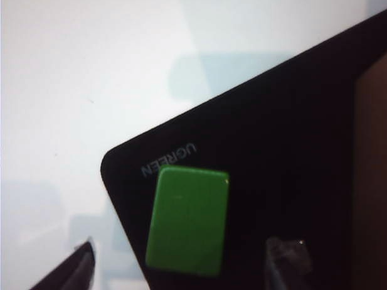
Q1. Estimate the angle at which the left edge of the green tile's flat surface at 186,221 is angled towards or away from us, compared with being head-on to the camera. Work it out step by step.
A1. Normal (right, down, forward): x=-0.11, y=-0.15, z=-0.98
Result: Away by 8 degrees

